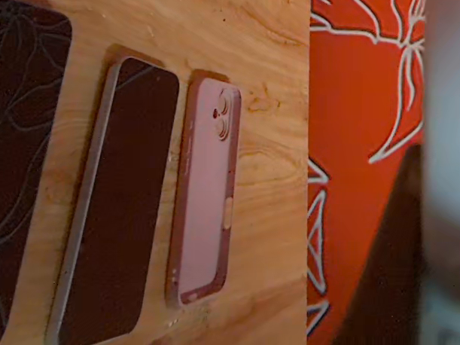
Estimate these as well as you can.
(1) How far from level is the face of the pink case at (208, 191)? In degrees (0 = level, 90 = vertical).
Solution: 3°.
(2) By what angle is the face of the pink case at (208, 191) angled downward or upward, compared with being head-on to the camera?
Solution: 2° downward.
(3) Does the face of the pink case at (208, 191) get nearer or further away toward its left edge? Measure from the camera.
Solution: Nearer.
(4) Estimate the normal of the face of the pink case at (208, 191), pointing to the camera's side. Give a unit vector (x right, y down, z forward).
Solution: [0.91, 0.01, -0.42]
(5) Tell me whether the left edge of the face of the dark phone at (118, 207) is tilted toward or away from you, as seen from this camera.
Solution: Toward me.
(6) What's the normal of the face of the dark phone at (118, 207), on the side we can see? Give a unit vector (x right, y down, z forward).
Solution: [0.89, -0.01, -0.46]
